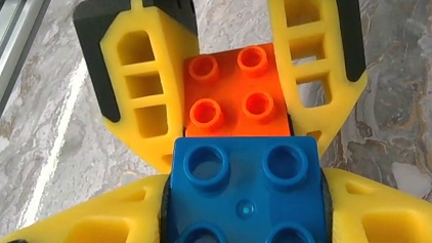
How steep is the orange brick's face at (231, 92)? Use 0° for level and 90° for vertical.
10 degrees.

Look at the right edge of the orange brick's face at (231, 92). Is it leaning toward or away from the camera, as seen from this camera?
Toward the camera.

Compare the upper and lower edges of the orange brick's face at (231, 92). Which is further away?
The upper edge.

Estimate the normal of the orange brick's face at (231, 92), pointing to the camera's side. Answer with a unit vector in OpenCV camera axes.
(-0.21, -0.33, -0.92)

